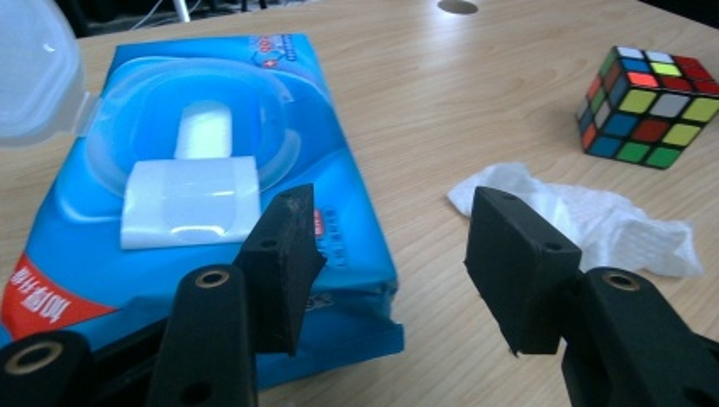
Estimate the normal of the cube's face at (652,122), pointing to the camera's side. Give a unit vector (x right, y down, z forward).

[-0.27, 0.70, -0.66]

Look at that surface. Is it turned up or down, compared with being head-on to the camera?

Down.

